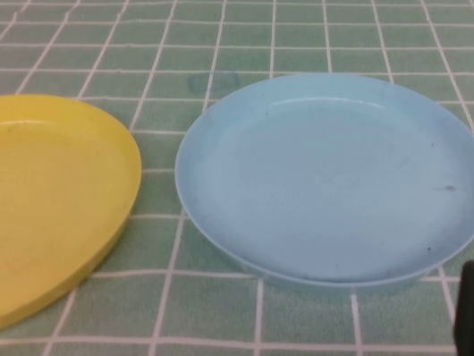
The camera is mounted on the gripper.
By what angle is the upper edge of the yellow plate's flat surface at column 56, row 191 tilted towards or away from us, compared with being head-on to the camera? Away by 44°
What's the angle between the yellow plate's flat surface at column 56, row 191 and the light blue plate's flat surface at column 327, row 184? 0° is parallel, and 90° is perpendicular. 1°
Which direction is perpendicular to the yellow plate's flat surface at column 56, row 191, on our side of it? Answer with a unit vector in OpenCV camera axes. [-0.07, -0.68, -0.73]
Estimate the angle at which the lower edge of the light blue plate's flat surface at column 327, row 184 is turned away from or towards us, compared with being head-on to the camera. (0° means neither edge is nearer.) Towards by 43°
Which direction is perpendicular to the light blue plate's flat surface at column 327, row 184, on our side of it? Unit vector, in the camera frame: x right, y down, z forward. [-0.05, -0.69, -0.72]
